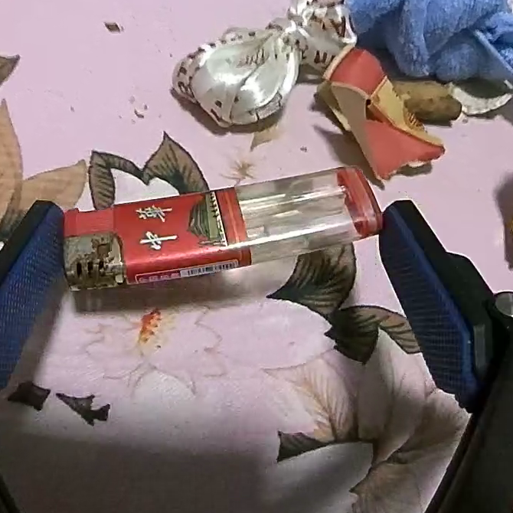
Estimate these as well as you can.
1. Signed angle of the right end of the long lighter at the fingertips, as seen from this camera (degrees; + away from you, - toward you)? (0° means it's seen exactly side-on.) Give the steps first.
Ends: right x=376, y=193; left x=62, y=259
Axis, left to right (right, down, forward): (0.96, -0.23, 0.16)
Result: 6
